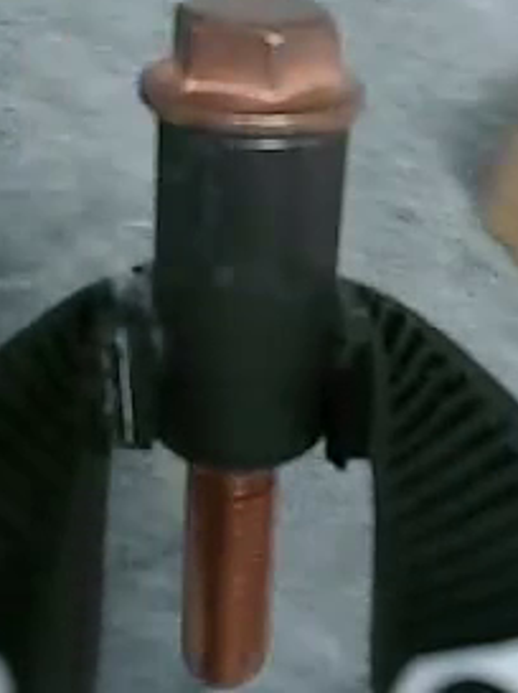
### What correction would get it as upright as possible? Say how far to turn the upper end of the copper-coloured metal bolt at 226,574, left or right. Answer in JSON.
{"turn": "right", "degrees": 13}

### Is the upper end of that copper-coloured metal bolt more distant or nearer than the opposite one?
Nearer.

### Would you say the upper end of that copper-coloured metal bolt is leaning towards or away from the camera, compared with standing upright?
Away.

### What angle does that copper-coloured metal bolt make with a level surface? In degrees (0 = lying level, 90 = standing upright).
71 degrees.

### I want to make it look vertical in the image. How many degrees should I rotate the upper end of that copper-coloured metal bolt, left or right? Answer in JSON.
{"turn": "left", "degrees": 2}

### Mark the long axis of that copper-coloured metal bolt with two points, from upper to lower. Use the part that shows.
230,469 and 221,686

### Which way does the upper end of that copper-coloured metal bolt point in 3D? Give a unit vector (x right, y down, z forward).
(0.04, -0.80, -0.59)

